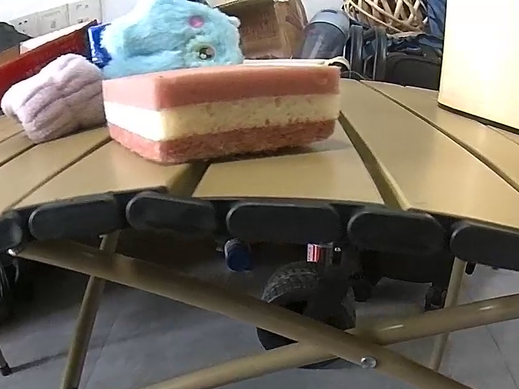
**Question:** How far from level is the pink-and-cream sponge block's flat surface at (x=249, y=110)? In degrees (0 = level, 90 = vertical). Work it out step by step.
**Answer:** Normal (right, down, forward): (0.47, 0.28, -0.84)
Up: (-0.02, -0.94, -0.33)
Result: 90°

